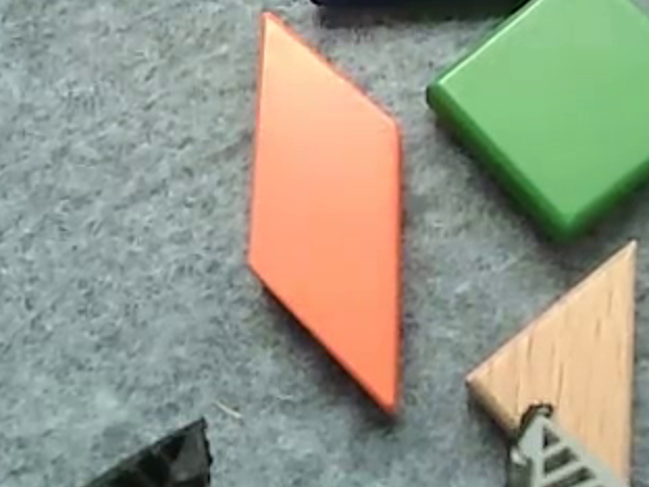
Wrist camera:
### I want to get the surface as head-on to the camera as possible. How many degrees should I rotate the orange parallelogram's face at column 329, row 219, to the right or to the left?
turn it 8 degrees right

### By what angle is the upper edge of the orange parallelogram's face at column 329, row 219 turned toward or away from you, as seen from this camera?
18 degrees away

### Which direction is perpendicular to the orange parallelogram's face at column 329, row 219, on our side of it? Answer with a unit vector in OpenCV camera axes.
(-0.13, -0.29, -0.95)

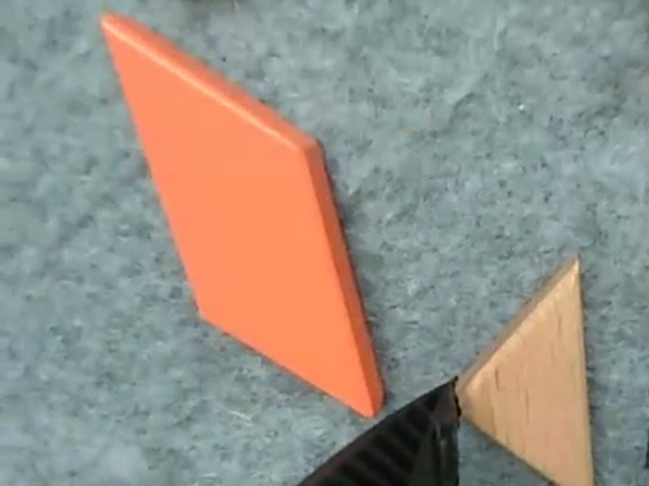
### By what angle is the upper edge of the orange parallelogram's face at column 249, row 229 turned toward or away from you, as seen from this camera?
17 degrees toward

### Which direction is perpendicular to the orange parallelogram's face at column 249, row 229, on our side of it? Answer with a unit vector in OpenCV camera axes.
(-0.27, 0.29, -0.92)

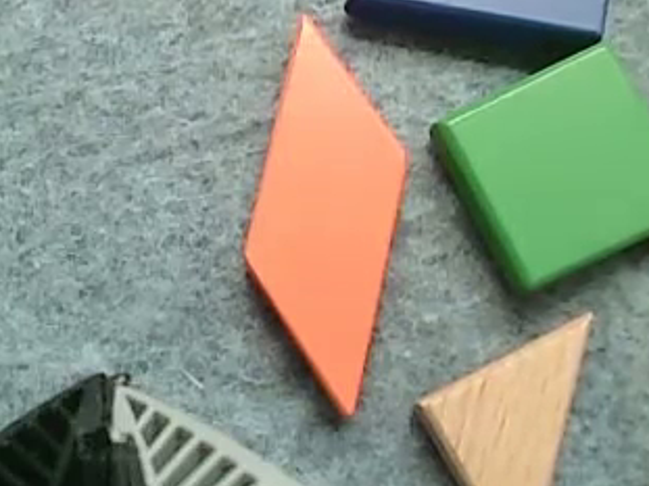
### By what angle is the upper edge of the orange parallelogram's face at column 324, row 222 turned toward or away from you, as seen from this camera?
11 degrees away

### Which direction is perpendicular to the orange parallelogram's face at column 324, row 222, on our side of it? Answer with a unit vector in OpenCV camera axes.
(0.08, -0.17, -0.98)

